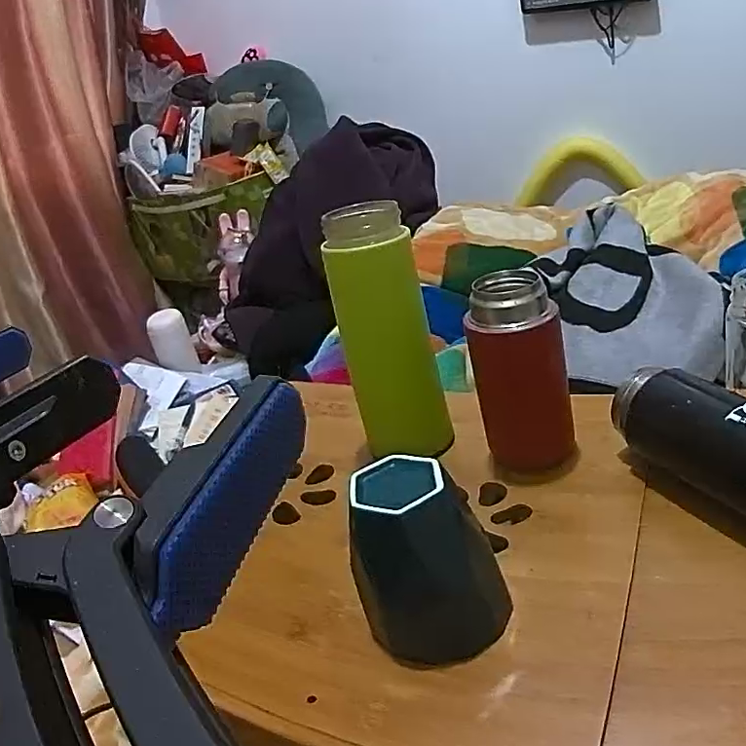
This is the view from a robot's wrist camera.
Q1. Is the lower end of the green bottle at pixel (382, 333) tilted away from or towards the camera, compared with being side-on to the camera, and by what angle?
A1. 21° away

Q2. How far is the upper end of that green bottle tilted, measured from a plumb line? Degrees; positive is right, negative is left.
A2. -1

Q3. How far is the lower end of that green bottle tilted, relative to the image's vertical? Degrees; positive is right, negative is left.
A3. 13

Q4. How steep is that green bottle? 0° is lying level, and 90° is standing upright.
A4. 89°

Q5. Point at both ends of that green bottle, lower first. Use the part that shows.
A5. (416, 460) and (355, 204)

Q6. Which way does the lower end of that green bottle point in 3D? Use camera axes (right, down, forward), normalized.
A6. [0.22, 0.89, 0.40]

